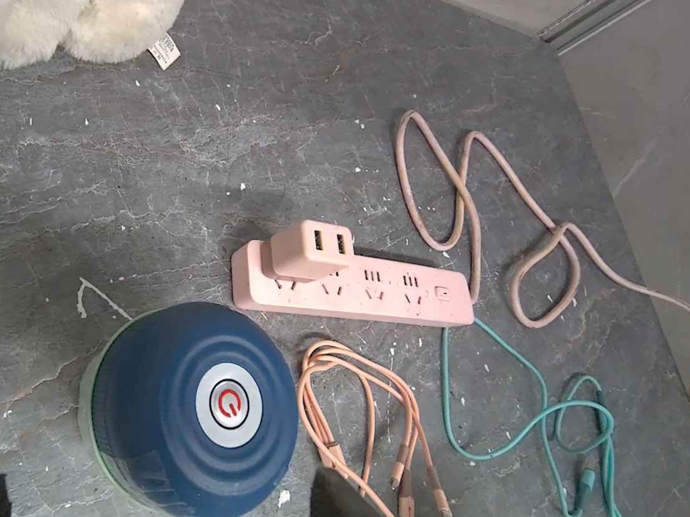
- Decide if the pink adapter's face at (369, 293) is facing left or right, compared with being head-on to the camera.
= Right.
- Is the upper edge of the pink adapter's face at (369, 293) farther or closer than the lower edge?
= Farther.
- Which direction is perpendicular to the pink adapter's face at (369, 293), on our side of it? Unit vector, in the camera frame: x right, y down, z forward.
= (0.70, -0.25, -0.67)
